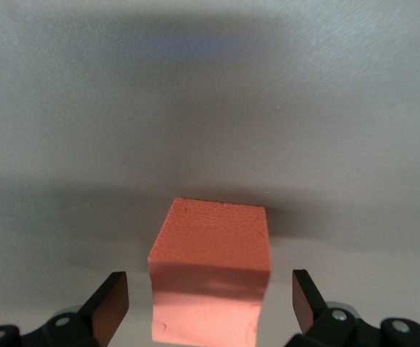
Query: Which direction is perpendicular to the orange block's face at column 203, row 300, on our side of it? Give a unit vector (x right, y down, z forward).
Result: [-0.15, 0.37, -0.92]
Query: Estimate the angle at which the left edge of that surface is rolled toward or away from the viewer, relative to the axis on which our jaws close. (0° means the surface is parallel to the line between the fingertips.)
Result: 6° away
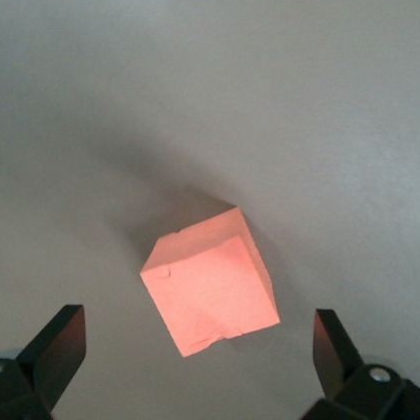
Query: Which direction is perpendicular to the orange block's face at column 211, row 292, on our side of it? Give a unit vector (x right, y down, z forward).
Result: [-0.04, 0.32, -0.95]
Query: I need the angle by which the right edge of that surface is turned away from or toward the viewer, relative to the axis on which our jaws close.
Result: 0°
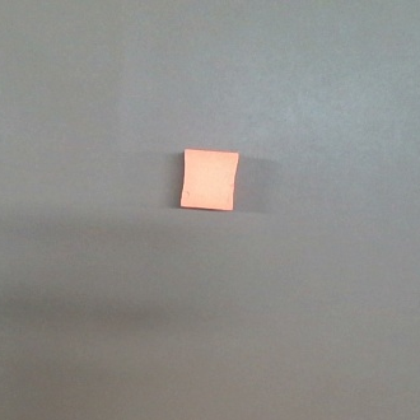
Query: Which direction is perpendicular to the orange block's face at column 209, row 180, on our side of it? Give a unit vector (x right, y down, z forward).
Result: [-0.09, 0.05, -0.99]
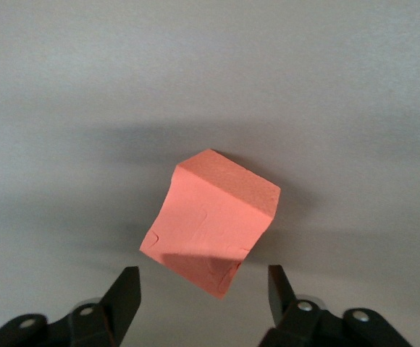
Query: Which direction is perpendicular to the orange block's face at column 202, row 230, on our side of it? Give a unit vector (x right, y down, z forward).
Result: [-0.29, 0.21, -0.93]
